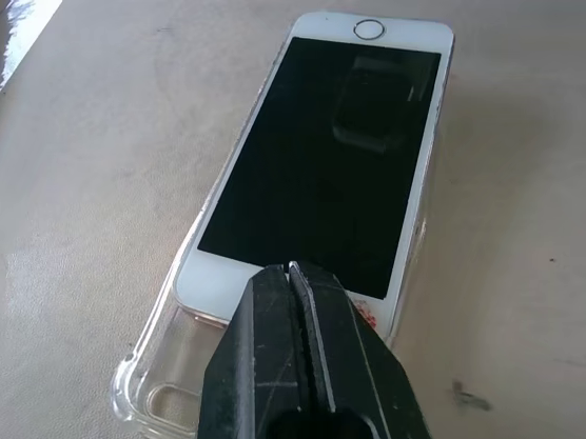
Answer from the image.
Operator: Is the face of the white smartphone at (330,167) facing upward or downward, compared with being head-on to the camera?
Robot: Upward
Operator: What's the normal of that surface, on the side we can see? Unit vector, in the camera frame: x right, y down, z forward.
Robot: x=-0.08, y=-0.48, z=-0.87
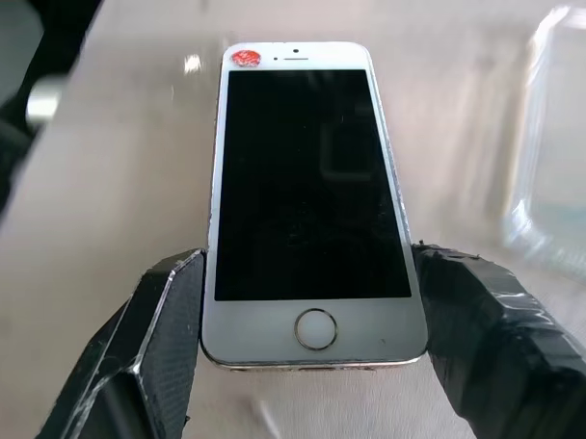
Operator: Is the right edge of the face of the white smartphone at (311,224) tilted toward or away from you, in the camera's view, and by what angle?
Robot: 5 degrees away from me
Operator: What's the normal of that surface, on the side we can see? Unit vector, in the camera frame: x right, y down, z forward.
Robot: x=0.03, y=-0.53, z=-0.85
